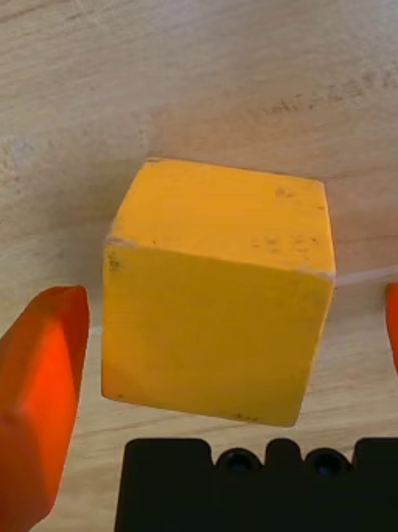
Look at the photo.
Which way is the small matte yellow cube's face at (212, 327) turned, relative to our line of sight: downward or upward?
Downward
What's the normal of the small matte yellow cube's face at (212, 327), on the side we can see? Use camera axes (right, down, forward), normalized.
[-0.14, 0.54, -0.83]
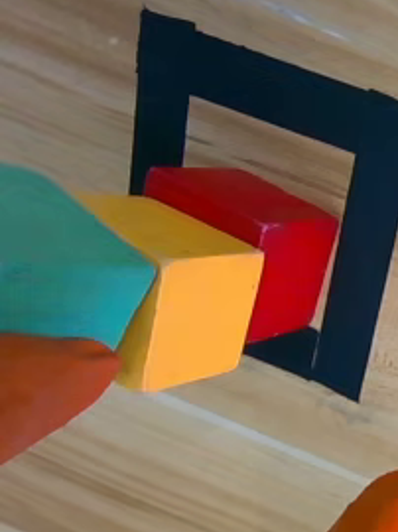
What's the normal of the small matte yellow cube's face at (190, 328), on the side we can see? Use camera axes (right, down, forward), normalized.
[0.68, 0.40, -0.61]
